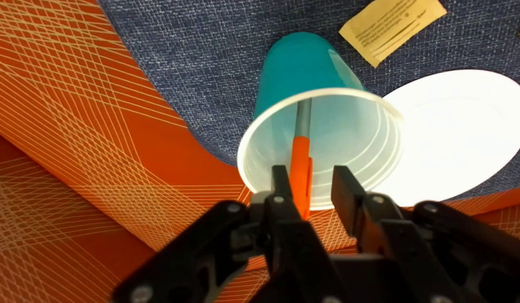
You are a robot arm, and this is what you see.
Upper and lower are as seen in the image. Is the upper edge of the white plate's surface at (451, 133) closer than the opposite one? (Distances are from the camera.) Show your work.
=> Normal (right, down, forward): [0.00, 0.67, -0.74]
Result: Yes.
